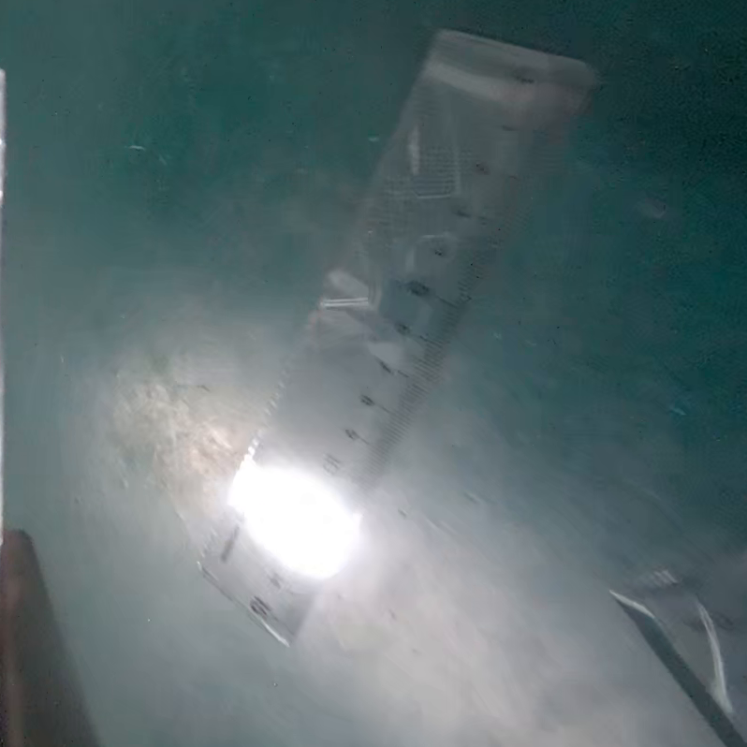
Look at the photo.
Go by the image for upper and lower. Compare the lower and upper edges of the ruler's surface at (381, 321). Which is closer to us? upper
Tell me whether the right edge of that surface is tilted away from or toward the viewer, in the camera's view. toward
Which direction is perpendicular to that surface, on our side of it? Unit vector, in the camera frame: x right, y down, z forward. [-0.24, 0.22, -0.95]
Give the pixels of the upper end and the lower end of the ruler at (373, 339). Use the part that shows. (514, 45) and (243, 610)
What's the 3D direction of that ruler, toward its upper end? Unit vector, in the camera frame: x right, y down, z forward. [0.42, -0.85, -0.30]
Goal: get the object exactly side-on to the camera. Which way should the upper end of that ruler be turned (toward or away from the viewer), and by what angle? turn it 18° away from the viewer
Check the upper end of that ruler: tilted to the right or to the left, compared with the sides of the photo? right
